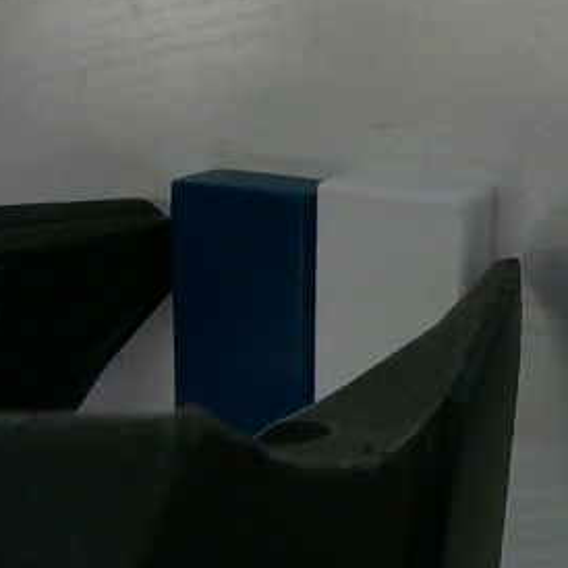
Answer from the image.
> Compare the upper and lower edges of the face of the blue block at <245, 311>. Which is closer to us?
the upper edge
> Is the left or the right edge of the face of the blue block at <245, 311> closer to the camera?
the right edge
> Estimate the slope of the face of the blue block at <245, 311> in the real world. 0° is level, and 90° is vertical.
1°
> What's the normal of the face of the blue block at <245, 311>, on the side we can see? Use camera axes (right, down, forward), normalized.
[-0.51, 0.29, -0.81]
